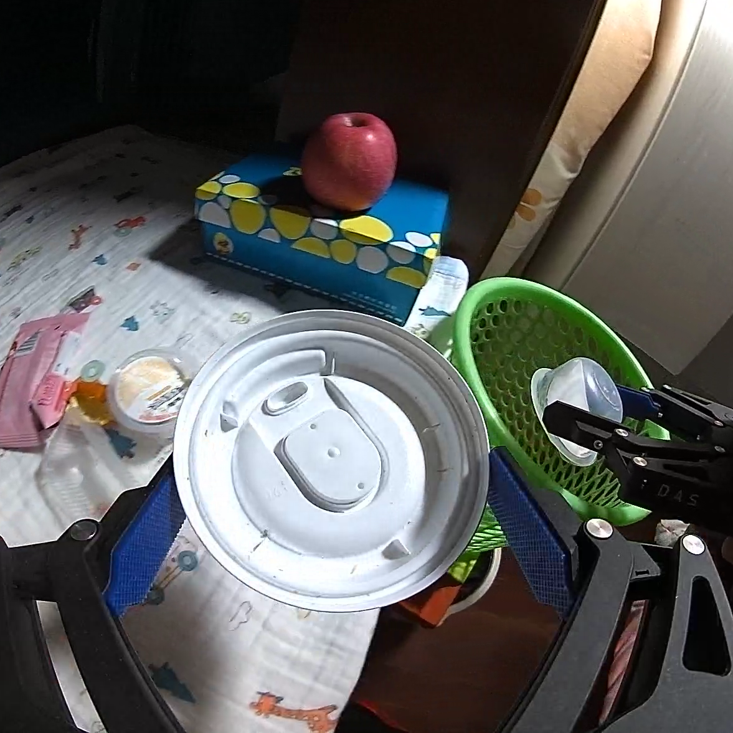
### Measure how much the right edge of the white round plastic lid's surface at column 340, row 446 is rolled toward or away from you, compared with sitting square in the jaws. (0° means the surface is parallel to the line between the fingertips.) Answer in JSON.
{"direction": "away", "degrees": 6}

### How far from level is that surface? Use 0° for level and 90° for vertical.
9 deg

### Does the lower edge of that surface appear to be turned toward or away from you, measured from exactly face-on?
Toward

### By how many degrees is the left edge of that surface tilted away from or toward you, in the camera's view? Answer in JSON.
{"direction": "toward", "degrees": 7}

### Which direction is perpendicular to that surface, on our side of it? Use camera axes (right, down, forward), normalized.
x=0.18, y=-0.49, z=-0.85

